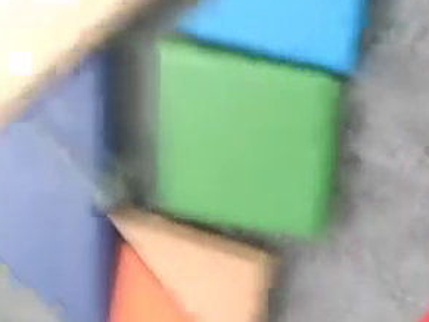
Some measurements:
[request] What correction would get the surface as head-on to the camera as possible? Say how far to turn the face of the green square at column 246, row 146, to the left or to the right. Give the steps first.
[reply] Normal (right, down, forward): (-0.25, 0.25, -0.94)
Result: Turn it right by 12°
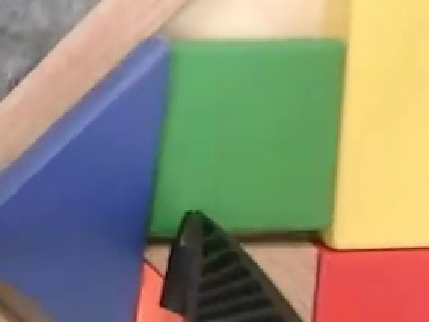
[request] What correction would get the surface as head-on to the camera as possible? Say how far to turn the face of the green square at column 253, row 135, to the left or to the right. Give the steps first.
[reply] Normal (right, down, forward): (0.36, 0.23, -0.91)
Result: Turn it left by 24°
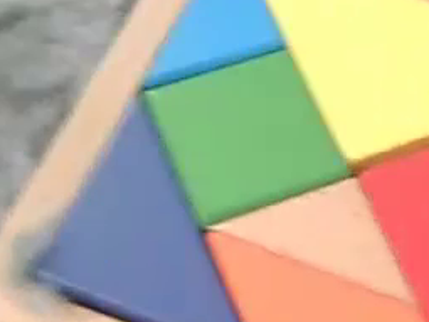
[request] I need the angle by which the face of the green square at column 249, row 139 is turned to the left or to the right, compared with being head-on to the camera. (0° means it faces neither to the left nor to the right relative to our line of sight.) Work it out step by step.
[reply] Normal (right, down, forward): (-0.11, -0.53, -0.84)
Result: Left by 5°
